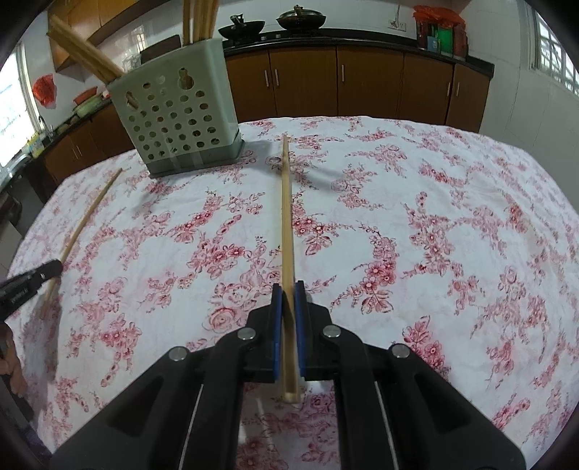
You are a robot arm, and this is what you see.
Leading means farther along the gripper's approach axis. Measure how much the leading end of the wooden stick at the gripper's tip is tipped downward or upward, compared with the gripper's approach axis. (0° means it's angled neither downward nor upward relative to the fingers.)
up by 34 degrees
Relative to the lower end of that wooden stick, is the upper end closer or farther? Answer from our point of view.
farther
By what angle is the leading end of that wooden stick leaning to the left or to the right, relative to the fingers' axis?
left by 1 degree
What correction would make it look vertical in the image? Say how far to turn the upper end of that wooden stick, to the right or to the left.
turn it right by 1 degree
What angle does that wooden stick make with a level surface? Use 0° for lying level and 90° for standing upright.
1 degree
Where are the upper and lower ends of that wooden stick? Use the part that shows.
(285, 135) and (291, 402)
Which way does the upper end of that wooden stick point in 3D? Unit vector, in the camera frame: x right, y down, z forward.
x=-0.02, y=-0.75, z=0.66
